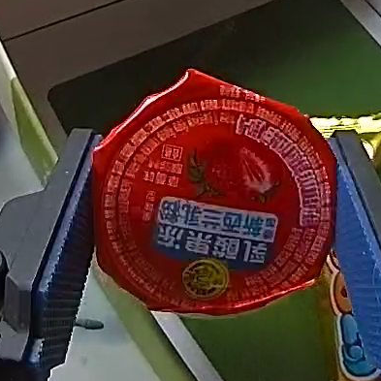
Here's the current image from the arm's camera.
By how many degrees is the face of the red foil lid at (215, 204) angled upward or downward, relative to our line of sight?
Down by 9°.

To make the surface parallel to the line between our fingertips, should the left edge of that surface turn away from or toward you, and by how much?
Turn it away from me by 1°.

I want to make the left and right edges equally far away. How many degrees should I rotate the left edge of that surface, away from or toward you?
Turn it away from me by 3°.

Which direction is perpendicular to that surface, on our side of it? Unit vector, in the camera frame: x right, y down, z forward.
[0.01, 0.14, -0.99]

